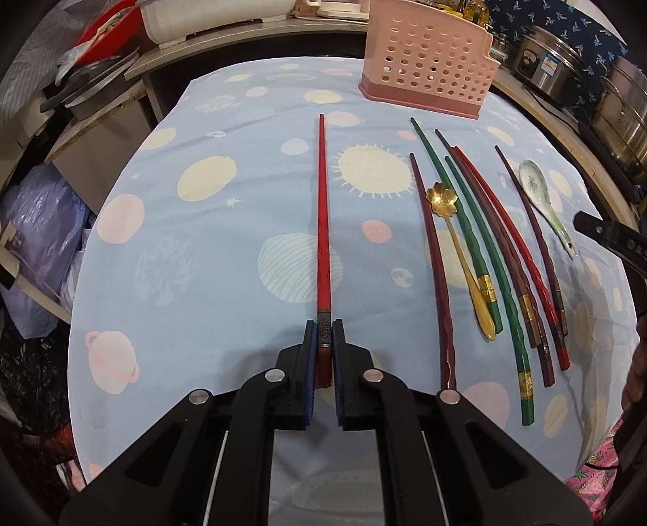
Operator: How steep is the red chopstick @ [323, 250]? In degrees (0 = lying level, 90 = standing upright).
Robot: 1 deg.
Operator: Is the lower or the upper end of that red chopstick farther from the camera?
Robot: Upper.
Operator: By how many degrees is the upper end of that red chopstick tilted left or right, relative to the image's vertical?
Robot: Left by 1 deg.
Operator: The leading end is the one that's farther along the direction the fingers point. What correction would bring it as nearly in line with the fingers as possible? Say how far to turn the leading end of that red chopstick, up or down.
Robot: Turn it down by 45 deg.
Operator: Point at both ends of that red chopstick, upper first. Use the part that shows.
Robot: [321, 114] and [325, 387]
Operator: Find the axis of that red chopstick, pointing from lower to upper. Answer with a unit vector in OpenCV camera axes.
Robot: x=-0.01, y=-0.87, z=0.49
